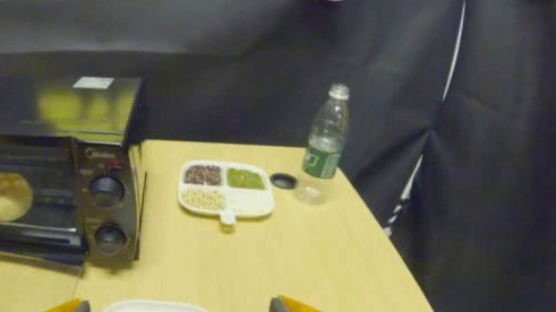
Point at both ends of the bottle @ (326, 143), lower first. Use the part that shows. (308, 203) and (341, 84)
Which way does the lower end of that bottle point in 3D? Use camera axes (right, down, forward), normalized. [-0.20, 0.92, 0.34]
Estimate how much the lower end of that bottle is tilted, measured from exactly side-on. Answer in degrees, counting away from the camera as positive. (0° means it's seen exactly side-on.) 17
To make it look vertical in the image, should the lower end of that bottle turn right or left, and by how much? Turn it 15° right
